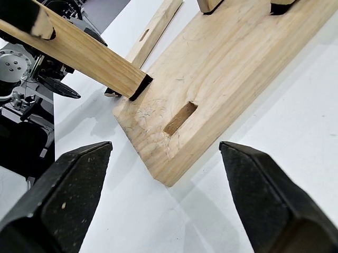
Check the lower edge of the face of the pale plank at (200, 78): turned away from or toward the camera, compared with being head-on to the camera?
Toward the camera.
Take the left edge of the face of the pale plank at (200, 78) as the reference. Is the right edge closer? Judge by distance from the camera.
Yes.
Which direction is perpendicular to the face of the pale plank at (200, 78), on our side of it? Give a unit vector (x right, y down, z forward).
[-0.53, -0.48, -0.69]
